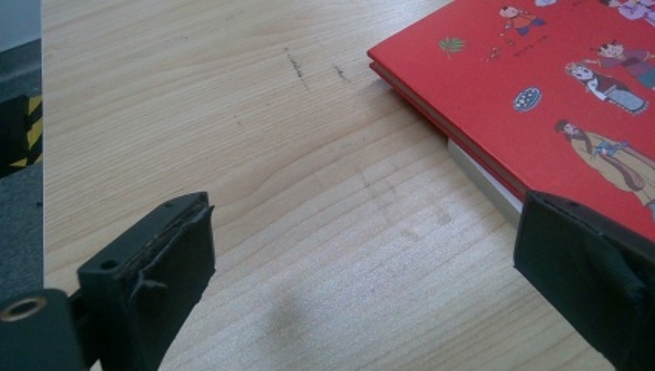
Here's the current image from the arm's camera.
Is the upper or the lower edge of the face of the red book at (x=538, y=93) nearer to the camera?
Lower.
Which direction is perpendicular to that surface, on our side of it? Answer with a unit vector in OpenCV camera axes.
[-0.14, -0.49, -0.86]
